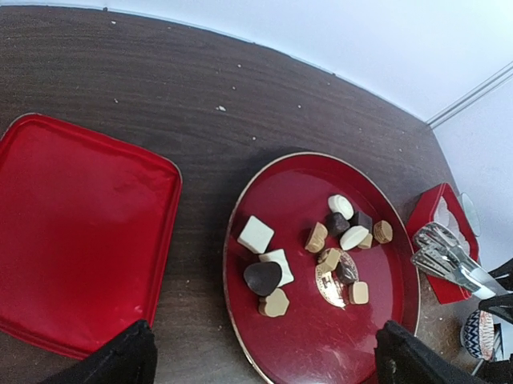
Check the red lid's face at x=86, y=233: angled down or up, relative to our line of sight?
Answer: up
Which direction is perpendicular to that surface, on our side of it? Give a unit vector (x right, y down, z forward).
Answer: [0.45, -0.41, -0.80]
